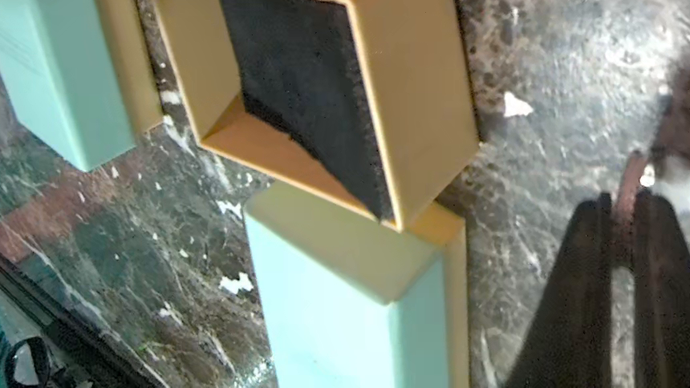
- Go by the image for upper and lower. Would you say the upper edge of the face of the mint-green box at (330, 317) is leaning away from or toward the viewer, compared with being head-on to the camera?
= toward
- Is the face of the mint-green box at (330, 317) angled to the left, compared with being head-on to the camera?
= yes
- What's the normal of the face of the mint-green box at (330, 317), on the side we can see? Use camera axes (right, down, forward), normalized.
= x=-0.72, y=0.55, z=-0.43
